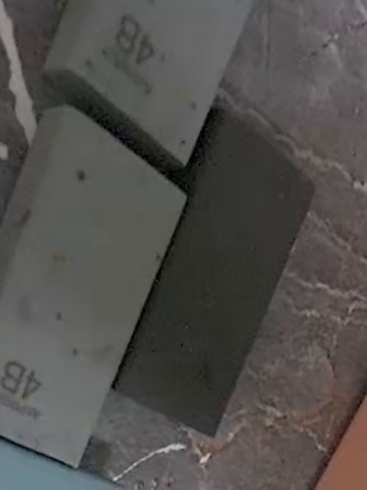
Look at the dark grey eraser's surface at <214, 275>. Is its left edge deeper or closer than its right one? closer
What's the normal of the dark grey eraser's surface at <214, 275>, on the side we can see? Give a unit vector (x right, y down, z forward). x=0.58, y=0.07, z=-0.81
